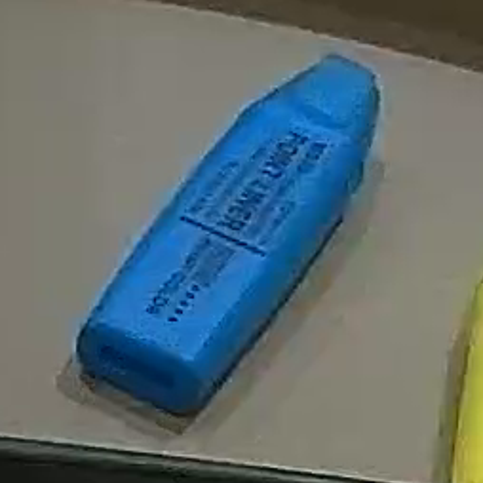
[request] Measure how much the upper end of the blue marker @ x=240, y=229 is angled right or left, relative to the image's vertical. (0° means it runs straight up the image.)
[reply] right by 33 degrees
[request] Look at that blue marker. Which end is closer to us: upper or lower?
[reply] lower
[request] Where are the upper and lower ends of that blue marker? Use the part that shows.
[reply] x=353, y=59 and x=128, y=401
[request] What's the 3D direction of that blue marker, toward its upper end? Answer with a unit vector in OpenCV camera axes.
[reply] [0.35, -0.54, 0.76]
